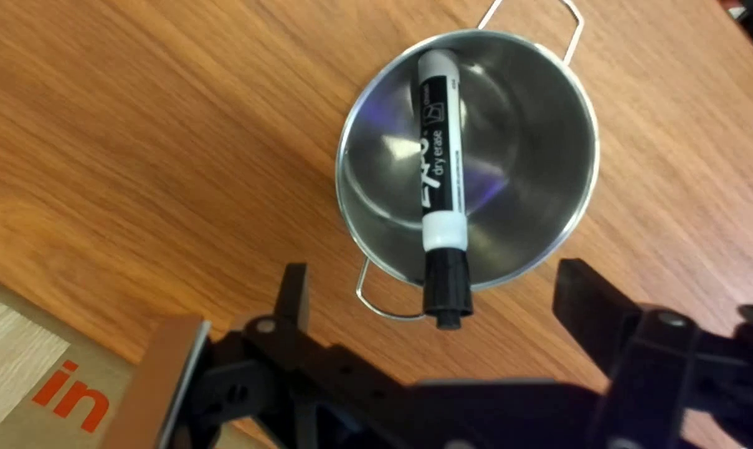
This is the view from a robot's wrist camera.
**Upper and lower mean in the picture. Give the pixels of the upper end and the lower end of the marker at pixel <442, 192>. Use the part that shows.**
<436, 49> and <447, 328>

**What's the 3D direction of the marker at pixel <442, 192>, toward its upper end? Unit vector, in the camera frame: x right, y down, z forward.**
x=0.01, y=-0.94, z=0.34

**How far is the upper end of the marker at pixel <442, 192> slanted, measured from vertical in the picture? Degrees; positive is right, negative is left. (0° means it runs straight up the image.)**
-2

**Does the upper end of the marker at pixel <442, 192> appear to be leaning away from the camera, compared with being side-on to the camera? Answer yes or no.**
Yes.

